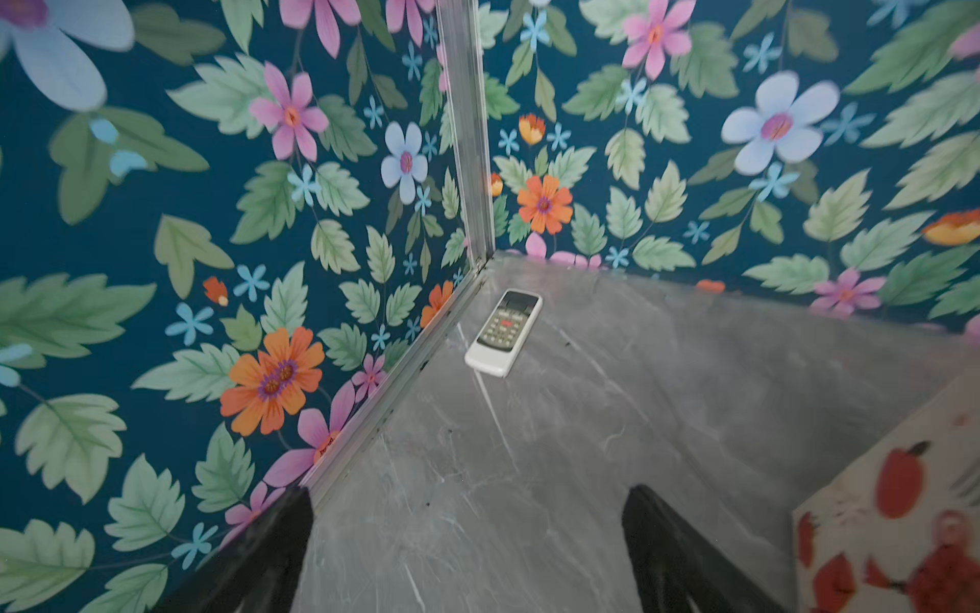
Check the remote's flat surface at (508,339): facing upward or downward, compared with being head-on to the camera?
up
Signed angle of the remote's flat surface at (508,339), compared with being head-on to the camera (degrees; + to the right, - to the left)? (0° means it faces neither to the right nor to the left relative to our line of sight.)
-3
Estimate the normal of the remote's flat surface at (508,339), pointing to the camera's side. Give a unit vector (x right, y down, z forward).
[-0.08, -0.75, -0.66]
